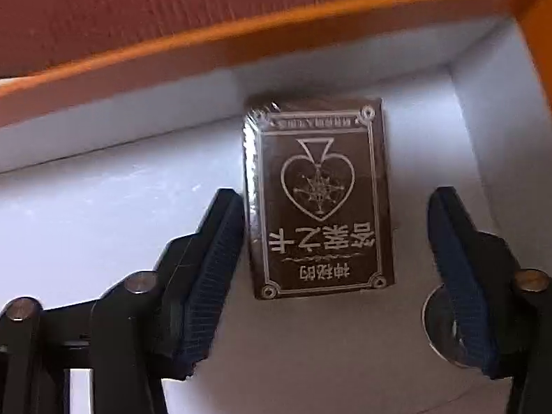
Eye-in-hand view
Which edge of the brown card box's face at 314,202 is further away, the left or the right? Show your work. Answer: Normal (right, down, forward): (0.07, 0.11, -0.99)
Result: the right edge
